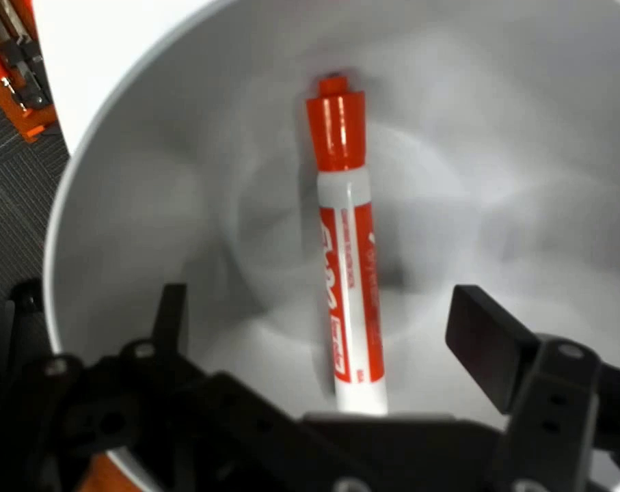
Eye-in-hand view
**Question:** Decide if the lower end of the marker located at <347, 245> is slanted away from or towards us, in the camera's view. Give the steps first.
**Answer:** Ends: lower <363, 415>; upper <332, 76>
Axis, upper to lower (right, down, forward): [0.11, 0.91, 0.40]
Result: away

